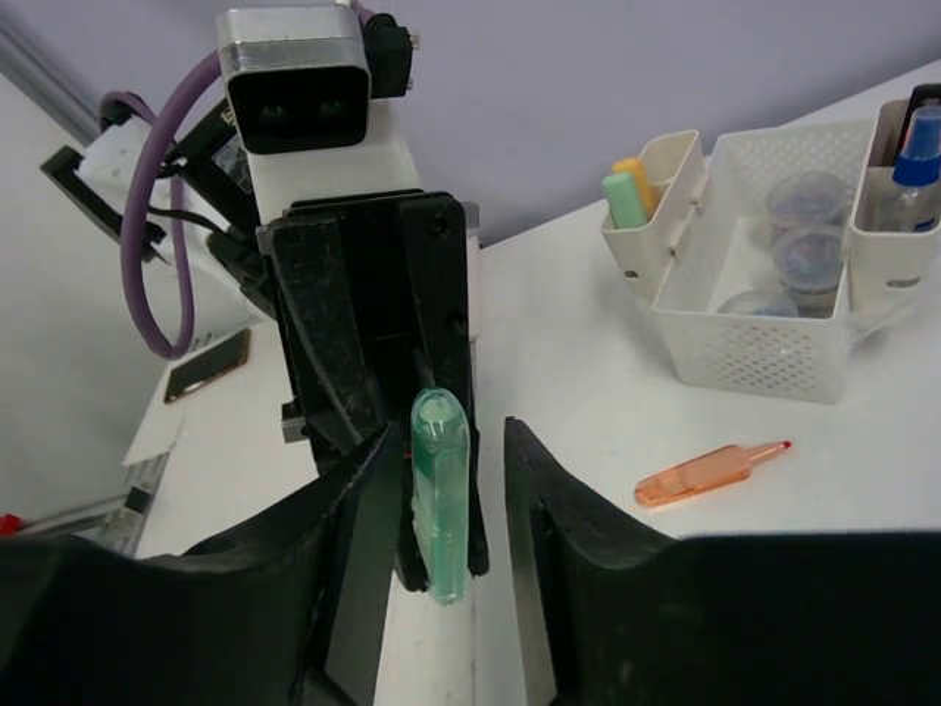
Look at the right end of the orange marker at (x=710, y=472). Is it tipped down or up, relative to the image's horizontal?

up

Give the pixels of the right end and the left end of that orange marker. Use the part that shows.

(x=790, y=443) and (x=635, y=499)

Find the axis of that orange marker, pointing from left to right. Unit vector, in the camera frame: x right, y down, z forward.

[0.87, -0.41, -0.28]

